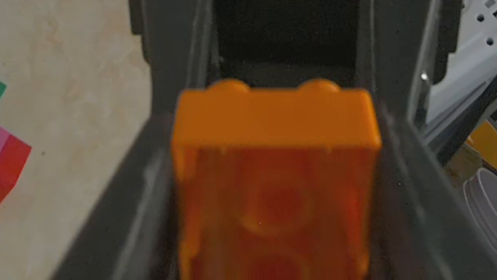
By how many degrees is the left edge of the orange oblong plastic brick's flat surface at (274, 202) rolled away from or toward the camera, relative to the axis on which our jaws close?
toward the camera by 1°

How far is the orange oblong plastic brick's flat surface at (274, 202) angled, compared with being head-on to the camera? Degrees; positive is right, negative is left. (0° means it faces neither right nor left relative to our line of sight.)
3

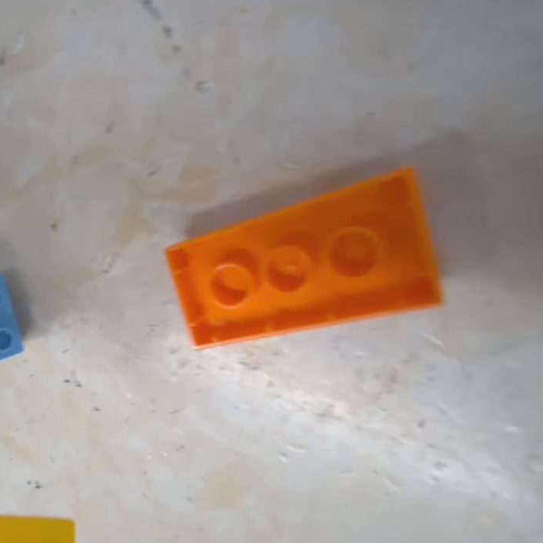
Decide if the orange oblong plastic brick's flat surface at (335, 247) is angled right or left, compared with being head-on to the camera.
left

